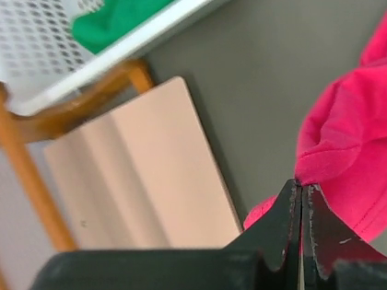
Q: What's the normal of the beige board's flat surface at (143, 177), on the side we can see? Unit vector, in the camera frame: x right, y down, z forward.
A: [-0.55, 0.11, -0.83]
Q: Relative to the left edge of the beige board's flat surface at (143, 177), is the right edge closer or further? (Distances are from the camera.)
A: Closer.
